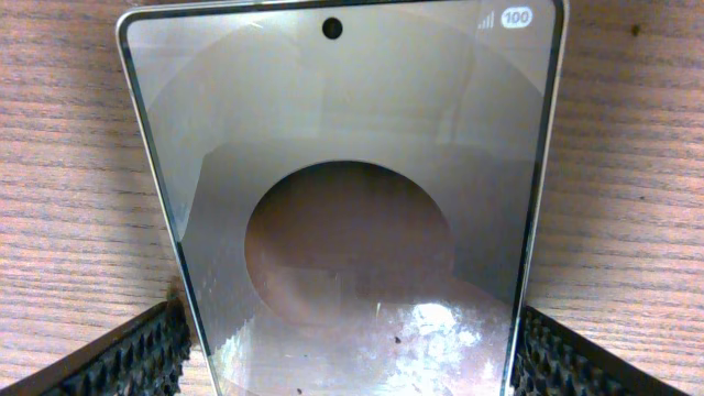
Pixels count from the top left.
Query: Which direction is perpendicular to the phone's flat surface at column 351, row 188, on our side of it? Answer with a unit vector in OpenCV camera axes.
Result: x=-0.03, y=0.38, z=-0.92
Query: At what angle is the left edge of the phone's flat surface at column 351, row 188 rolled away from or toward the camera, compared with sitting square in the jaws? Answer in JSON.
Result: {"direction": "away", "degrees": 1}
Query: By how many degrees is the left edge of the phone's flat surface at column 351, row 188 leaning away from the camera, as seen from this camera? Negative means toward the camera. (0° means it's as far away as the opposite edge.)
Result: 2
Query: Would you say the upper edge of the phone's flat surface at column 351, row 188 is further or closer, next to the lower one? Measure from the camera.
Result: closer
